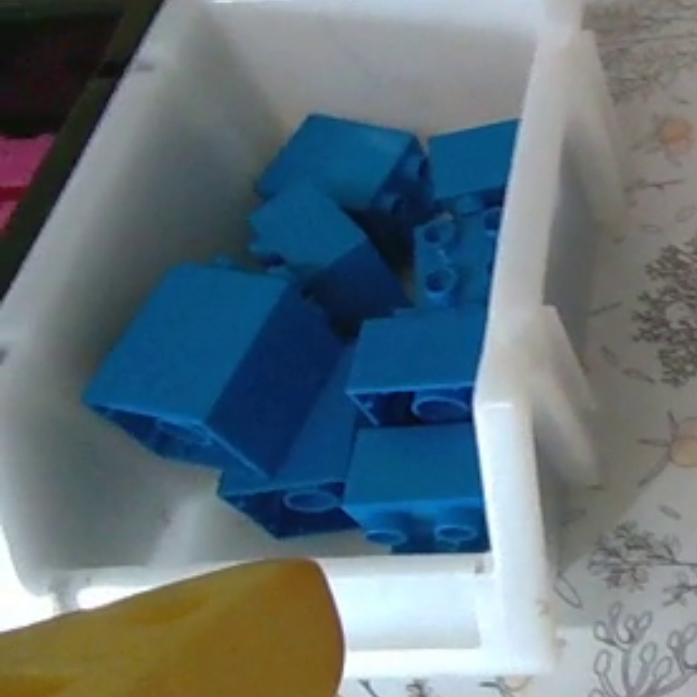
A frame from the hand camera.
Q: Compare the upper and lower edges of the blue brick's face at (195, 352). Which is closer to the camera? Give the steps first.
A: Normal (right, down, forward): [-0.38, -0.49, -0.78]
Result: Lower
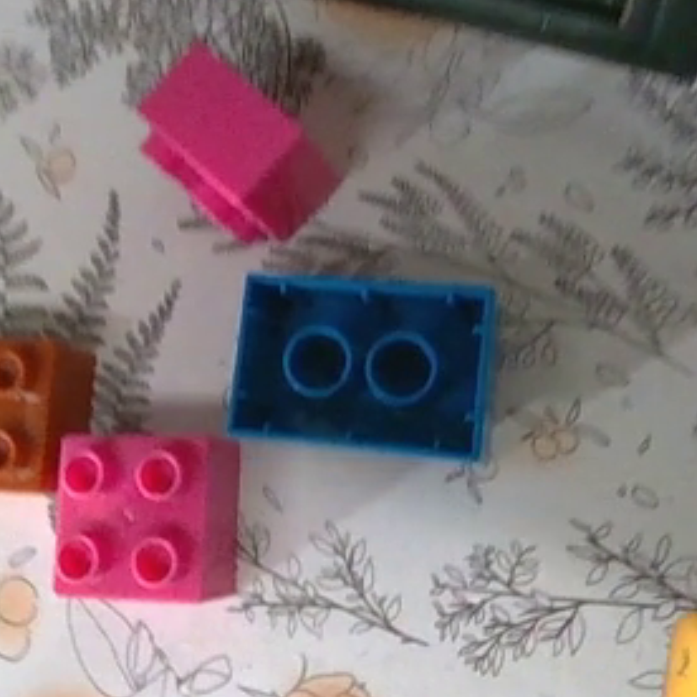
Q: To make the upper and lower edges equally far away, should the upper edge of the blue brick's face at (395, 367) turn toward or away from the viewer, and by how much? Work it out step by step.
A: Normal (right, down, forward): [-0.22, -0.17, -0.96]
Result: Turn it toward the viewer by 9°
